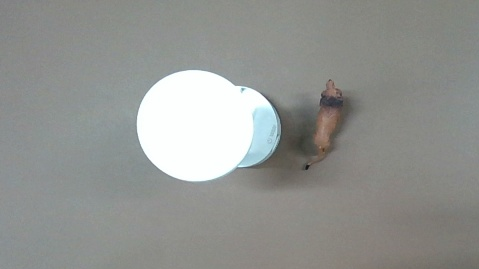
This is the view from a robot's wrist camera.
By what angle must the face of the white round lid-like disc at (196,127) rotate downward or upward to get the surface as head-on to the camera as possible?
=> Turn it down by 13°.
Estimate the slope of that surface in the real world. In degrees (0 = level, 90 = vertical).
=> 12°.
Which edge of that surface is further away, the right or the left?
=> Left.
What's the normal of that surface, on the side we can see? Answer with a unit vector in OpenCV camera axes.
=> [-0.09, -0.22, -0.97]
